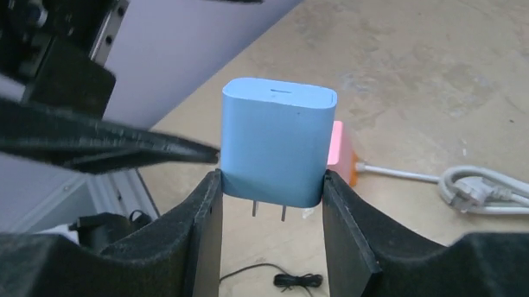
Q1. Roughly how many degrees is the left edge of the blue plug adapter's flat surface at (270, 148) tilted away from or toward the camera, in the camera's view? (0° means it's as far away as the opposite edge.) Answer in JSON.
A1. {"direction": "away", "degrees": 9}

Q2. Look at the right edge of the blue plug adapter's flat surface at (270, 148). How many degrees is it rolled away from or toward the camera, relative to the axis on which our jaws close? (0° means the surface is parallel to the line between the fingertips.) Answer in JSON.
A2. {"direction": "toward", "degrees": 7}

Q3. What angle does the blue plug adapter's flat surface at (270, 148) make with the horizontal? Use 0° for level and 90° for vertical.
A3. 53 degrees

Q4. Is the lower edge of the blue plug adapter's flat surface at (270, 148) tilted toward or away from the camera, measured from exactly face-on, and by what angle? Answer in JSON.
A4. {"direction": "away", "degrees": 24}

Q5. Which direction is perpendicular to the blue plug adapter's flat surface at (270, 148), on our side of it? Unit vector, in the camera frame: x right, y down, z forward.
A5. (-0.16, 0.40, -0.90)

